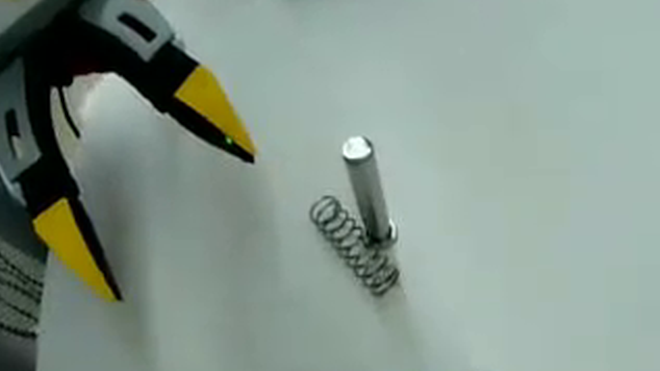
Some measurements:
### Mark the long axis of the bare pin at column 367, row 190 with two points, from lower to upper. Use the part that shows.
column 381, row 244 and column 353, row 136

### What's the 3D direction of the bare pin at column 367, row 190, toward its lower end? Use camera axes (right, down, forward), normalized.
(0.23, 0.63, 0.74)

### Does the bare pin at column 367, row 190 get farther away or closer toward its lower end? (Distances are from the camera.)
Farther away

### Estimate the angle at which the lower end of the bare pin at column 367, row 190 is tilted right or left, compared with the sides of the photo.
15° right

